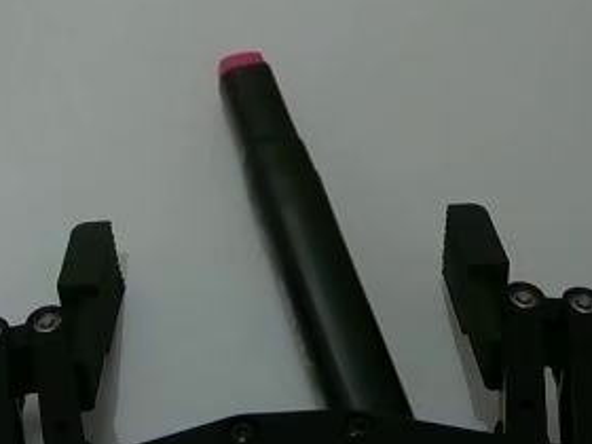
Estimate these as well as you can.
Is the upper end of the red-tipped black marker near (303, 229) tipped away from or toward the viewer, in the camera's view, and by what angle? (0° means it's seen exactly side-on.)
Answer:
32° away
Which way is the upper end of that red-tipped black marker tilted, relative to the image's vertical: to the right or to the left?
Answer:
left
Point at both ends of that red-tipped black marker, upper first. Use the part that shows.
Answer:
(237, 52) and (376, 428)
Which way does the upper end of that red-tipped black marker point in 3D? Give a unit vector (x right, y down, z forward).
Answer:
(-0.30, -0.81, 0.51)
